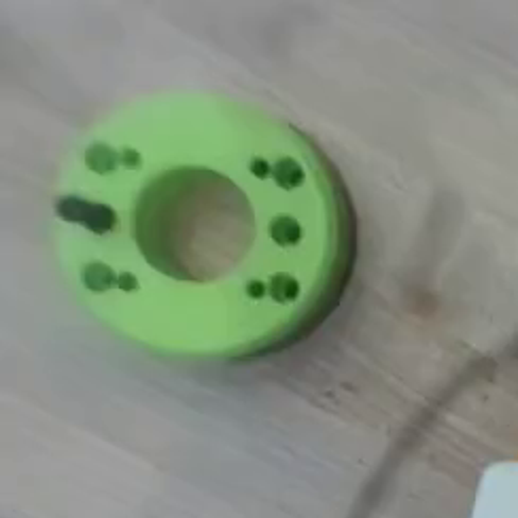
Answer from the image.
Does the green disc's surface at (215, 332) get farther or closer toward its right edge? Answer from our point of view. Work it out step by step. Normal (right, down, forward): (-0.36, -0.09, -0.93)
Result: closer
